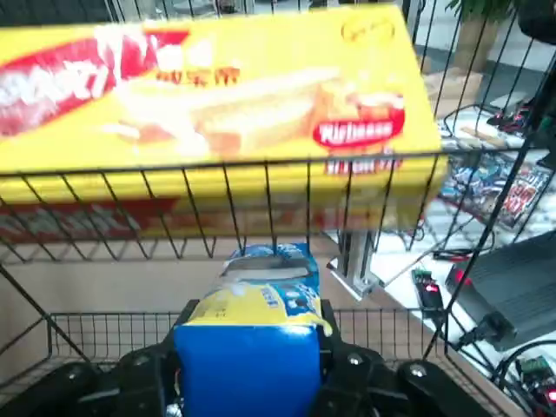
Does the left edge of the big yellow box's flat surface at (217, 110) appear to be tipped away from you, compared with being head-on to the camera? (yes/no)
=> yes
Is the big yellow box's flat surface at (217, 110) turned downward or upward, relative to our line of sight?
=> up
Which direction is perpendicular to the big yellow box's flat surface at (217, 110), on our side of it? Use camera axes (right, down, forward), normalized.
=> (-0.09, -0.48, -0.87)
